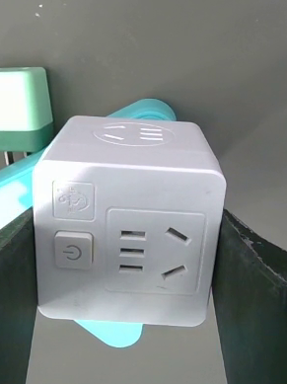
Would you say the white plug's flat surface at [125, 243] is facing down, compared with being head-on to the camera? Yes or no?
yes
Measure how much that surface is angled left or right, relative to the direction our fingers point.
2° left
